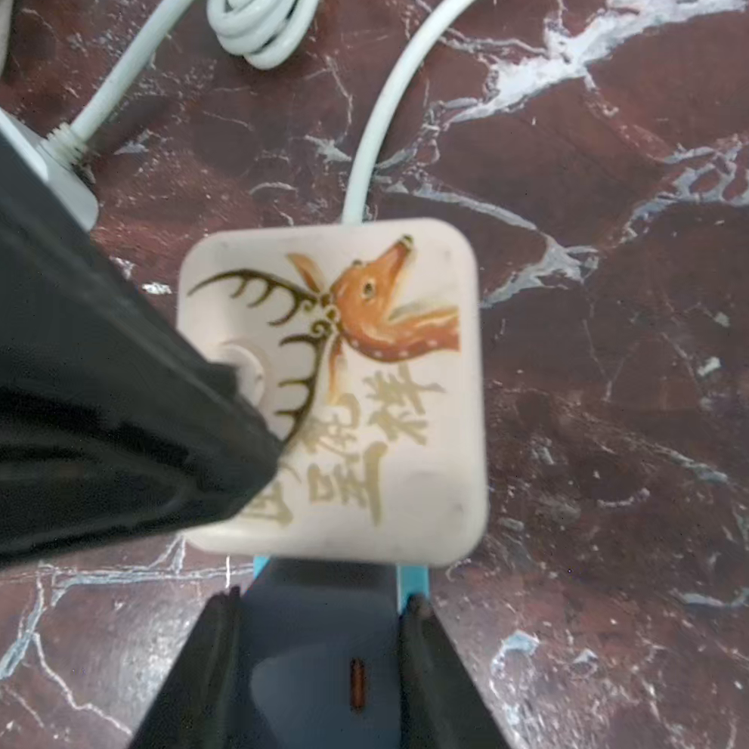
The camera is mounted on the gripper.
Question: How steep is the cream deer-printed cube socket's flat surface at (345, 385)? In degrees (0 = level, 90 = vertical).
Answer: 1°.

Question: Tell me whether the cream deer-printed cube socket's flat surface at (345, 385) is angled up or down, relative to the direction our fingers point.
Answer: Up.

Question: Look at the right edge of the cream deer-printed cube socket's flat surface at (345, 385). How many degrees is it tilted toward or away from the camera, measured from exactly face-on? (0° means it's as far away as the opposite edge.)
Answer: Toward the camera by 5°.

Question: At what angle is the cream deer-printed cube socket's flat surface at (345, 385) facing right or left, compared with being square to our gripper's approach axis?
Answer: Left by 11°.

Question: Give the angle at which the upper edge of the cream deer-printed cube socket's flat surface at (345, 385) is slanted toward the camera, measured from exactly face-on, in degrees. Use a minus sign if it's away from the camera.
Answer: -3

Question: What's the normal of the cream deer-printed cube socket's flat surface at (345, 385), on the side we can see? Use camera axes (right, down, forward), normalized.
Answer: x=-0.04, y=-0.08, z=-1.00

